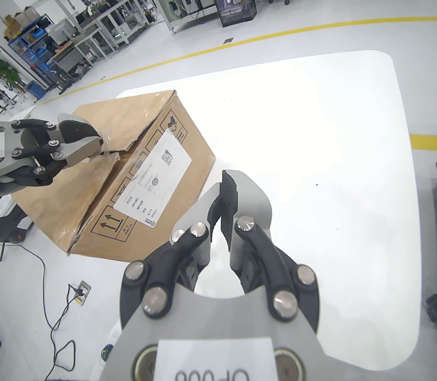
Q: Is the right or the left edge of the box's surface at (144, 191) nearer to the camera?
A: The left edge.
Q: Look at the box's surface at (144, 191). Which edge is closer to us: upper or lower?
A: The upper edge.
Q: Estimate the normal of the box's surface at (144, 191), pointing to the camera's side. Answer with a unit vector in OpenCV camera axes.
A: x=0.83, y=0.19, z=-0.53
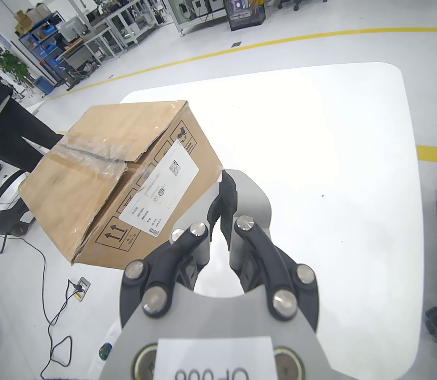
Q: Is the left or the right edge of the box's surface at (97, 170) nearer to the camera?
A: The right edge.
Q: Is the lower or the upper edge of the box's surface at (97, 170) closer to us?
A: The lower edge.
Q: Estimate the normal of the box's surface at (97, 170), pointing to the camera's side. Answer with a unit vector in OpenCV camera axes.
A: x=-0.36, y=-0.46, z=-0.81
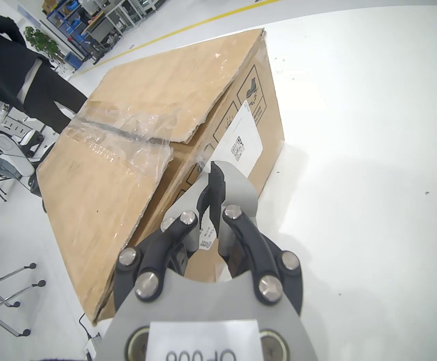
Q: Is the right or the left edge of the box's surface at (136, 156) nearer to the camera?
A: The right edge.
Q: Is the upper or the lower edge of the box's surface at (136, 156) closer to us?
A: The lower edge.
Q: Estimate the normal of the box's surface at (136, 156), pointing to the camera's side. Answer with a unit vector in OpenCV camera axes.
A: x=-0.42, y=-0.35, z=-0.84
